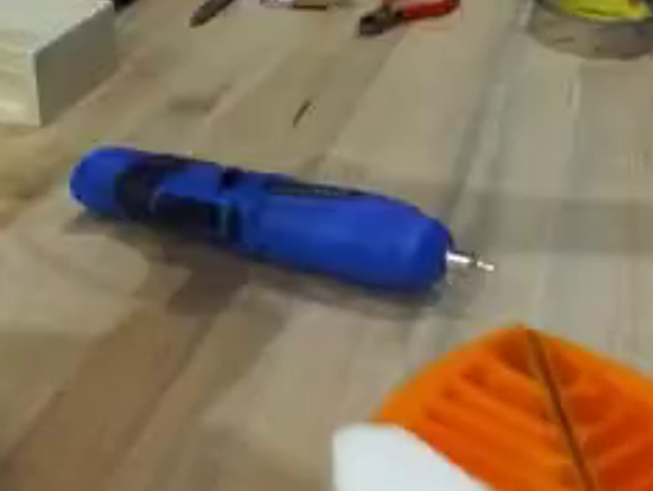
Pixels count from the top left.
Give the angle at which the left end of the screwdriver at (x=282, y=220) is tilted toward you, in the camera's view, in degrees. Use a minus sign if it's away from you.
-22
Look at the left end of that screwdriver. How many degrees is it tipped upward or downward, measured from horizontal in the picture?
13 deg up
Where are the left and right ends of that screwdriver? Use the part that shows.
(x=72, y=173) and (x=490, y=267)
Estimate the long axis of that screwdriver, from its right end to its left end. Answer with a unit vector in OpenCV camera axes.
[-0.92, -0.21, 0.32]
